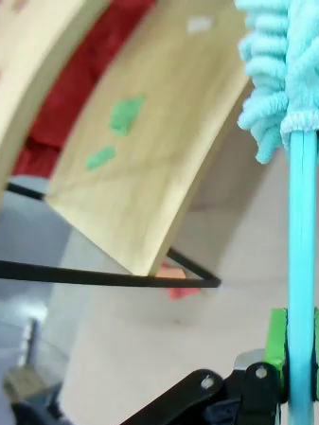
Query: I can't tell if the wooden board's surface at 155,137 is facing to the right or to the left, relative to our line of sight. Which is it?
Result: Left.
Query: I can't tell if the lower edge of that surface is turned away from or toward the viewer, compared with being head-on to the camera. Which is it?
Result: Toward.
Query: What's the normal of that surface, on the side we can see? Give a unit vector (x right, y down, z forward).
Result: x=-0.57, y=-0.21, z=-0.80
